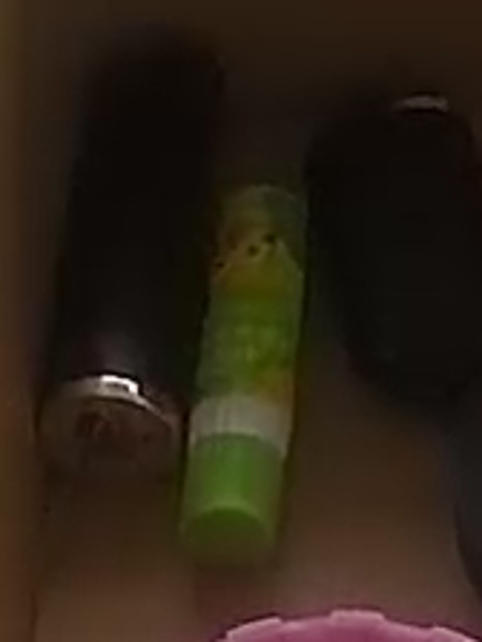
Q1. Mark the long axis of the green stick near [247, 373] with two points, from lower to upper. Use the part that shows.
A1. [227, 576] and [268, 170]

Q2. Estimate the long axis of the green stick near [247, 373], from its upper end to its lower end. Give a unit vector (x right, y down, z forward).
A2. (-0.08, 0.78, -0.62)

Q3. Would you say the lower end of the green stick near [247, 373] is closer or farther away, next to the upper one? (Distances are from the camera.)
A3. Closer

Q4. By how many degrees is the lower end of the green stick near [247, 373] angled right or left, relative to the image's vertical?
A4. 6 deg left

